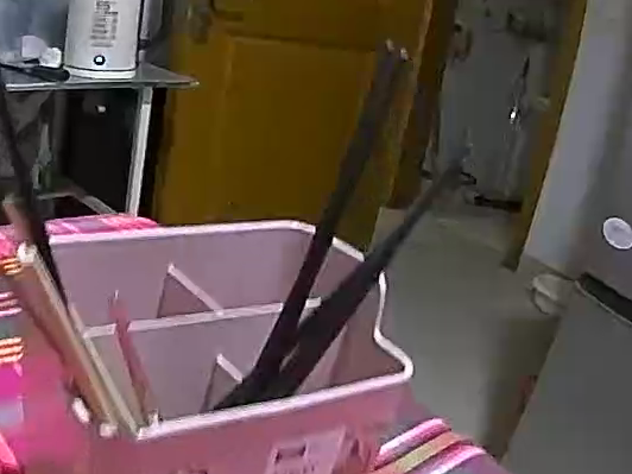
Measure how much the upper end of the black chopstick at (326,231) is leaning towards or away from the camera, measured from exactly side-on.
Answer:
Towards the camera by 8 degrees
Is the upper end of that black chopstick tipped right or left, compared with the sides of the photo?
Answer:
Right
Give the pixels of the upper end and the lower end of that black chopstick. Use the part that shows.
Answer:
(401,47) and (246,414)
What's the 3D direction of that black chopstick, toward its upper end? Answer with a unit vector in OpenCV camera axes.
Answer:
x=0.39, y=-0.91, z=-0.15
